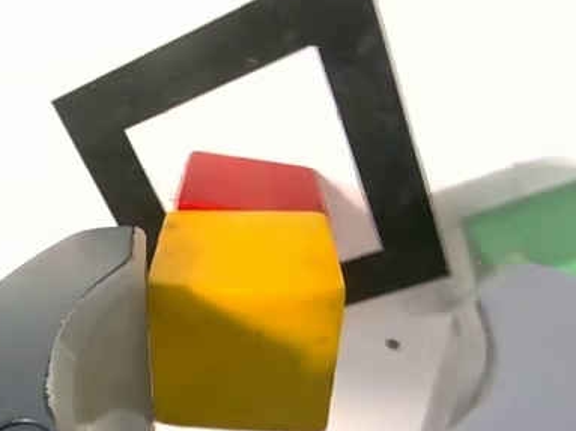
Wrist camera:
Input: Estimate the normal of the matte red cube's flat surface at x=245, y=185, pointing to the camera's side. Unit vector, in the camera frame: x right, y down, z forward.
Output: [0.21, -0.89, -0.40]
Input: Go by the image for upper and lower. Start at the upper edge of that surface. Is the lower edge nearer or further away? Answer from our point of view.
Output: nearer
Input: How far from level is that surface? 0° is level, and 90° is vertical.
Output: 90°
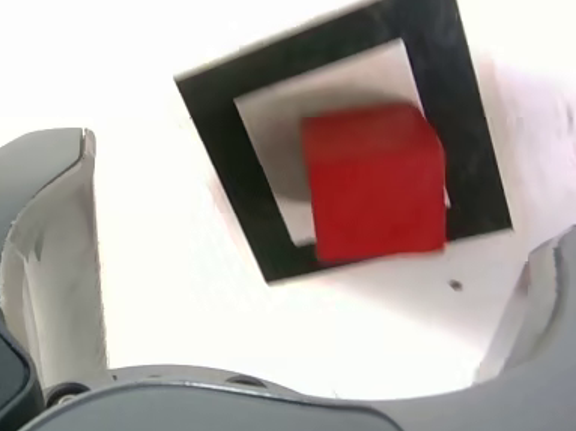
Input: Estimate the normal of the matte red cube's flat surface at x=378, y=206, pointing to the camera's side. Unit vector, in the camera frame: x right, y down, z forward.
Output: [0.07, 0.46, -0.89]
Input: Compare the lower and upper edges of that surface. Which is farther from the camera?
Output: lower
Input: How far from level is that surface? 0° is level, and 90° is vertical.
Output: 5°
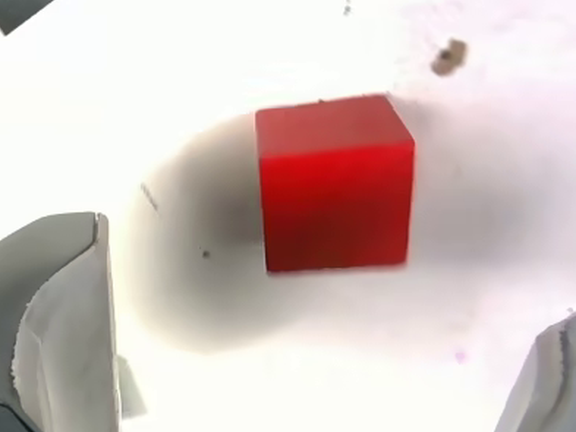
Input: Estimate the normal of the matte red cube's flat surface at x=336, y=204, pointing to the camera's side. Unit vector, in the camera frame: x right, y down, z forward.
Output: [0.09, 0.46, -0.88]
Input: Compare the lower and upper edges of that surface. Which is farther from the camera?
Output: lower
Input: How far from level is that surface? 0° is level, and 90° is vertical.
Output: 2°
